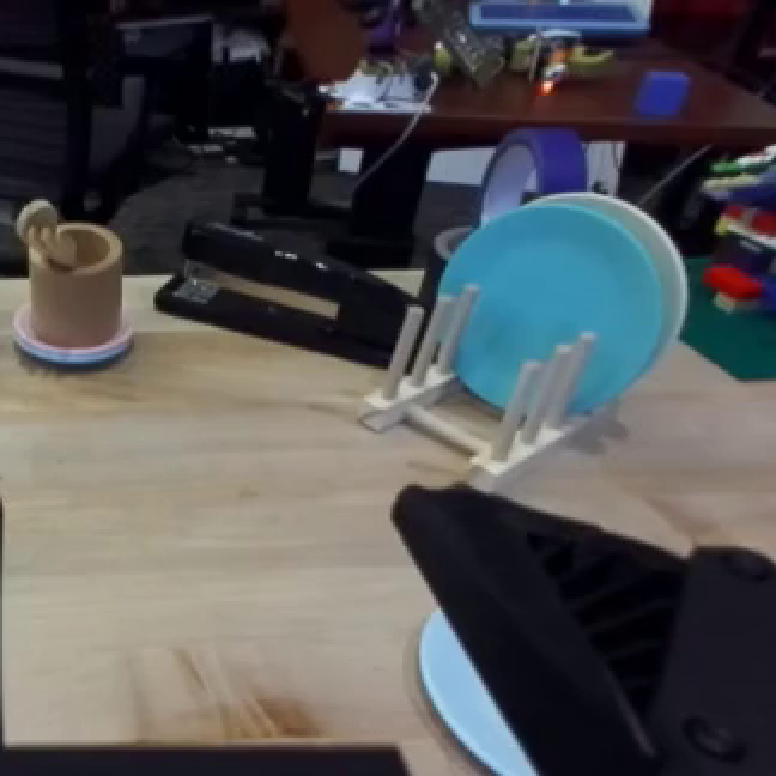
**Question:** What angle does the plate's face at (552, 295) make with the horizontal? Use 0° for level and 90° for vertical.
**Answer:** 81 degrees

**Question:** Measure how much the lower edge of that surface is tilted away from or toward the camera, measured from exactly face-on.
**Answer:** Away by 7 degrees

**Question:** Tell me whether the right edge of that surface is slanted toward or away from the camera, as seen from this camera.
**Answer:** Toward

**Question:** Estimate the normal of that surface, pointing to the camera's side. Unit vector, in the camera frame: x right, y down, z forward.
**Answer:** (-0.55, 0.17, -0.82)

